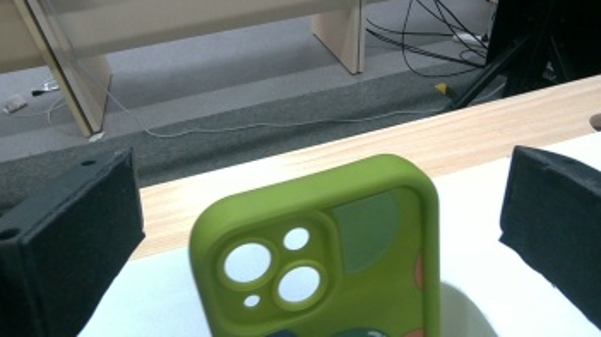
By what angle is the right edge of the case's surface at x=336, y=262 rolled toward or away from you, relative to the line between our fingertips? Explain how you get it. Normal (right, down, forward): x=0.32, y=0.39, z=-0.86
Line between the fingertips: x=1.00, y=0.00, z=0.03
Result: Away by 17°
